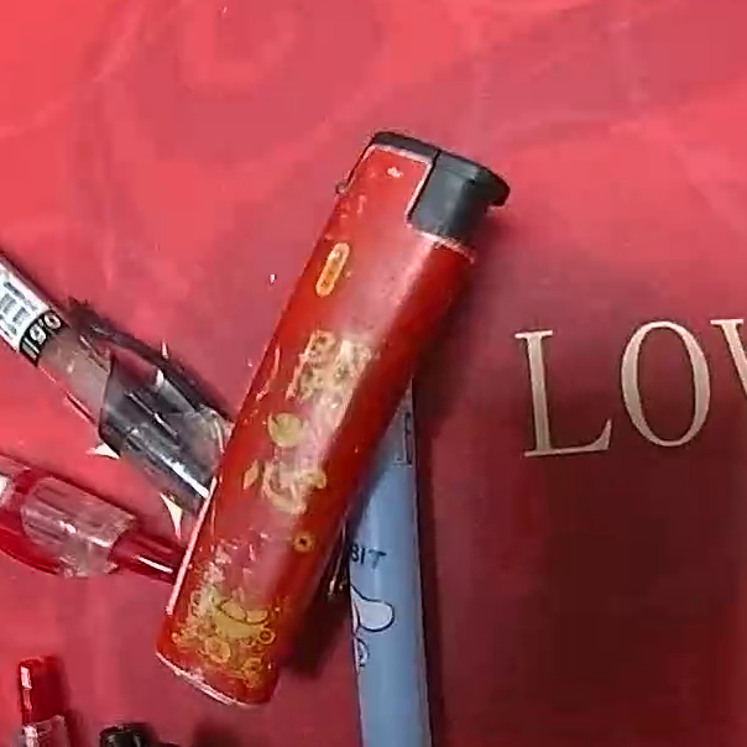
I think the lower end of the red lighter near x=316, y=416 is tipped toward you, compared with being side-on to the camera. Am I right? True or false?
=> False.
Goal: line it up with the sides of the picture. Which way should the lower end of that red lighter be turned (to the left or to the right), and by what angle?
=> Turn it to the right by 25°.
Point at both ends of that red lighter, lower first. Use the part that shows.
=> x=201, y=692 and x=452, y=151
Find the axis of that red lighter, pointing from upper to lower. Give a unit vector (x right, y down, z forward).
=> [-0.43, 0.90, 0.08]
